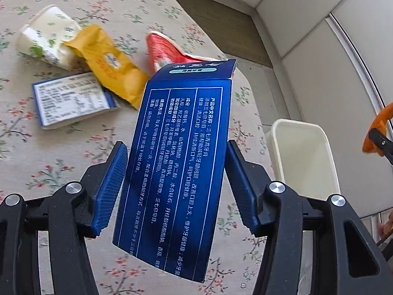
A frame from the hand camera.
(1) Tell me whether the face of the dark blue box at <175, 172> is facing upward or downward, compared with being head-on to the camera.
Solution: upward
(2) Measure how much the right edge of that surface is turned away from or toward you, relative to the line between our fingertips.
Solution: toward me by 24°
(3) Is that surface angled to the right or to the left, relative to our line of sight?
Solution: to the left
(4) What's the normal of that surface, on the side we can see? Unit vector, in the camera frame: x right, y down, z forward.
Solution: [-0.32, -0.30, -0.90]
